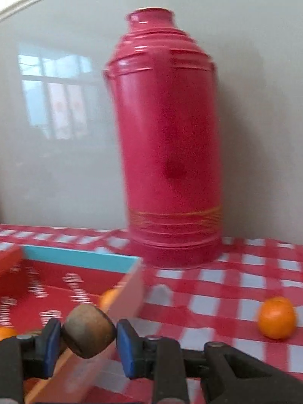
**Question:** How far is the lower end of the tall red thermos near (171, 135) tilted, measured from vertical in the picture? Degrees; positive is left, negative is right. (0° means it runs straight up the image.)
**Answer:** -7

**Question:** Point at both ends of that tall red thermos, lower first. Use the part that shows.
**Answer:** (179, 268) and (148, 7)

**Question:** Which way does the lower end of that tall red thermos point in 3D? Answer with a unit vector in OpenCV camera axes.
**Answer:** [0.08, 0.96, 0.27]

